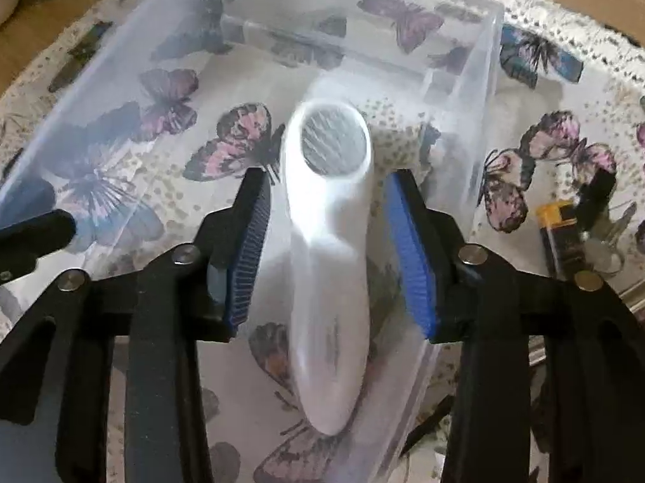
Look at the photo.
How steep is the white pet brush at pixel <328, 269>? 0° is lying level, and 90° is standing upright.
10°
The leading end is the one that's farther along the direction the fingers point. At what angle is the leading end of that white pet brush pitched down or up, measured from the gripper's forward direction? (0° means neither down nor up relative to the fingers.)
up by 48°
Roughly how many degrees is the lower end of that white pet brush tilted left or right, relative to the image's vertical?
0°
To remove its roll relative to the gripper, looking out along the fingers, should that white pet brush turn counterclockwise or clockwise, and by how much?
0°
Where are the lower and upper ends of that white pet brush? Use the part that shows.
<329, 436> and <327, 98>
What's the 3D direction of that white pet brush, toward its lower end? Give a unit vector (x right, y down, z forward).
x=0.00, y=1.00, z=-0.08
